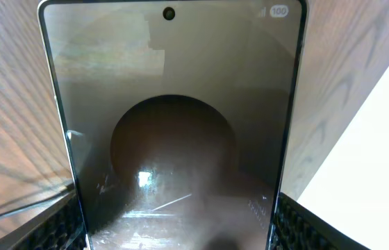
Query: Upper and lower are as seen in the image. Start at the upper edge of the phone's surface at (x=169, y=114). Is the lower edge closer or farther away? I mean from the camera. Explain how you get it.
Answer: Normal (right, down, forward): [0.01, 0.31, -0.95]
Result: farther away
